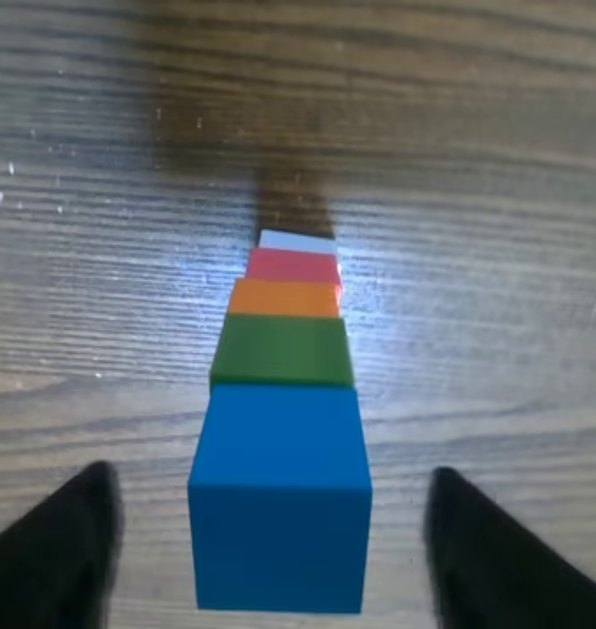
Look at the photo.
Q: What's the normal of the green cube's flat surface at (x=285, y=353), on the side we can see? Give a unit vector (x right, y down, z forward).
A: (0.04, -0.90, -0.43)
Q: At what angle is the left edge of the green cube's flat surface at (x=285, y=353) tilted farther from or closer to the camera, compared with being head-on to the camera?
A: closer by 4°
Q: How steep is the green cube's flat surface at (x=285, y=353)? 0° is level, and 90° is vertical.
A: 88°
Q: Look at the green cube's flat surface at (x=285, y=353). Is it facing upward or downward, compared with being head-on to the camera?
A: up
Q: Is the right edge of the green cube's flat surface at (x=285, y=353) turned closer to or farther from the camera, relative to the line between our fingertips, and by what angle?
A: 0°
